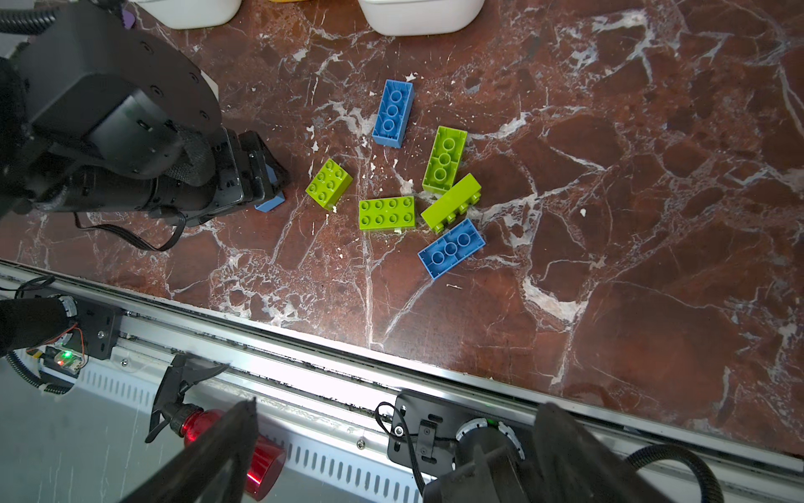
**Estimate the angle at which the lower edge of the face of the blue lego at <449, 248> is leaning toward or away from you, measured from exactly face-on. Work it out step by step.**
Normal (right, down, forward): [-0.09, 0.03, -1.00]
Result: away by 1°

